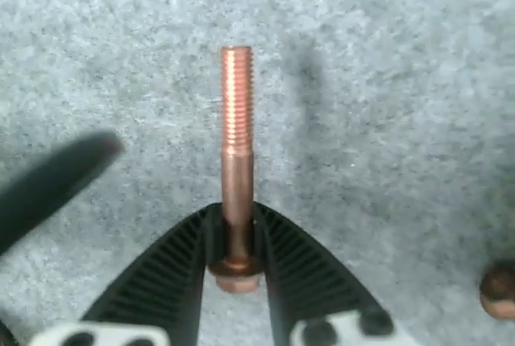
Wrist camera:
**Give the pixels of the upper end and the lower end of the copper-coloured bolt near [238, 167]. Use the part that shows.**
[237, 46] and [239, 292]

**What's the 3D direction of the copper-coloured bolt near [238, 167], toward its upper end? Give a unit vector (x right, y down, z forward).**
[0.01, -0.95, -0.32]

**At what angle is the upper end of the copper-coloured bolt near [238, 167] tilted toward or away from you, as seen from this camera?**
20° toward me

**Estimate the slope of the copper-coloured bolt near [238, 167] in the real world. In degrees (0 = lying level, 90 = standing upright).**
11°

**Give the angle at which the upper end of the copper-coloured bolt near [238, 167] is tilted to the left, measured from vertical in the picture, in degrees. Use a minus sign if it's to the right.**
0

